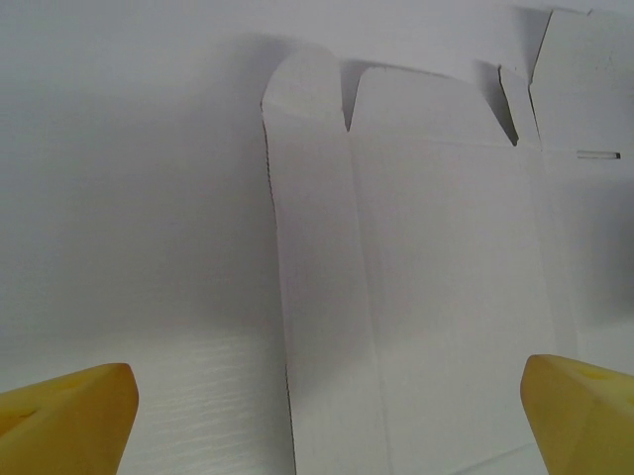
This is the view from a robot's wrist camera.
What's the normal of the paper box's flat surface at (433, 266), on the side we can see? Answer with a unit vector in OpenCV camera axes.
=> x=0.37, y=-0.14, z=-0.92
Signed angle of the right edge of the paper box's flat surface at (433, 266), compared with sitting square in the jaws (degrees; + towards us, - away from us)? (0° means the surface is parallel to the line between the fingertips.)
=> -22
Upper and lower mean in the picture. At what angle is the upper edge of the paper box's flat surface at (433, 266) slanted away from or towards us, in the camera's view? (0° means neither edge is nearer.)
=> 6 degrees away
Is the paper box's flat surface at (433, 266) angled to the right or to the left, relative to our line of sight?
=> right
